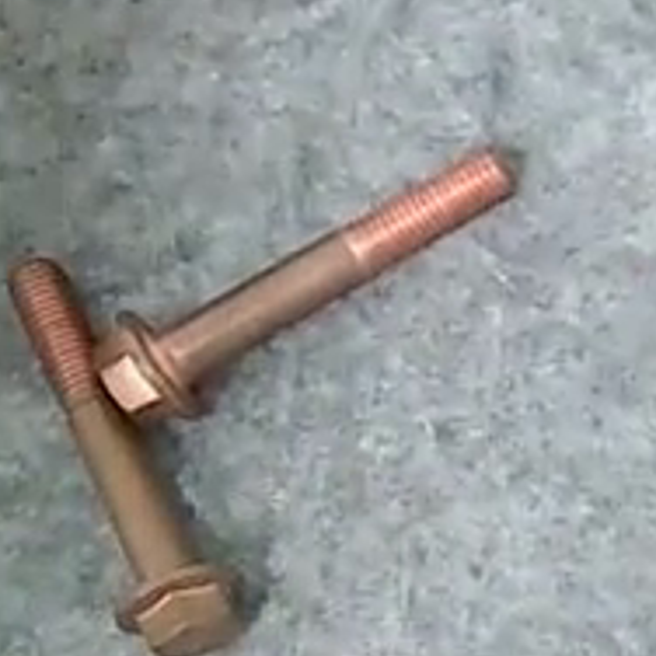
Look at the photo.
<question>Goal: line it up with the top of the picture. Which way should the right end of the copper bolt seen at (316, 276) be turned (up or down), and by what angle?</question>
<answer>turn it down by 30°</answer>
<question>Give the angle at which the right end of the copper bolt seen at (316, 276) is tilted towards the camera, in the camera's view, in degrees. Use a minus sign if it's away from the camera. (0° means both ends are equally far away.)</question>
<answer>3</answer>
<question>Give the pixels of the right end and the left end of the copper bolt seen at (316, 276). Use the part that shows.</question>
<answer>(512, 162) and (110, 396)</answer>
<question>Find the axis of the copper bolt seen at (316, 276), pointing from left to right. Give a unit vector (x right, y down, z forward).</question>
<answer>(0.84, -0.53, -0.07)</answer>
